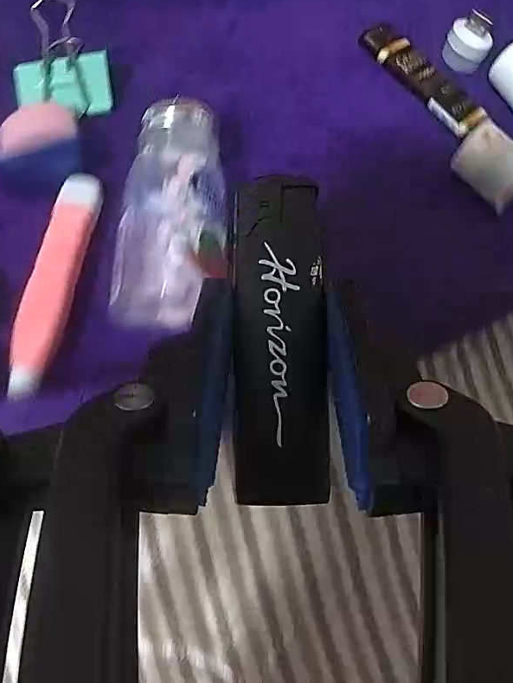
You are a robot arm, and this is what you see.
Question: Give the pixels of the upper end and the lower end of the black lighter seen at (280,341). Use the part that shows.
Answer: (278,176) and (282,504)

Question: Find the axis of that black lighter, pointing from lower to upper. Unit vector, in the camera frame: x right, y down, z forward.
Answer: (0.00, -0.99, 0.16)

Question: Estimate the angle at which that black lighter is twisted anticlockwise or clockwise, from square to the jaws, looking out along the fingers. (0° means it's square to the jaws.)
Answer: 1° anticlockwise

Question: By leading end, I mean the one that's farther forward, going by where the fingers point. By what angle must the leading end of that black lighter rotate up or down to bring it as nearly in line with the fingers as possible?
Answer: turn it 46° down

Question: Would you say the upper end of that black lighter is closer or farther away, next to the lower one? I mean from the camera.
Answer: farther away

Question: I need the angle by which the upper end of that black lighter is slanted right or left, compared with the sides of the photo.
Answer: 1° left

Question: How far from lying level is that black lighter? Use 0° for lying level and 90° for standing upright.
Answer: 5°

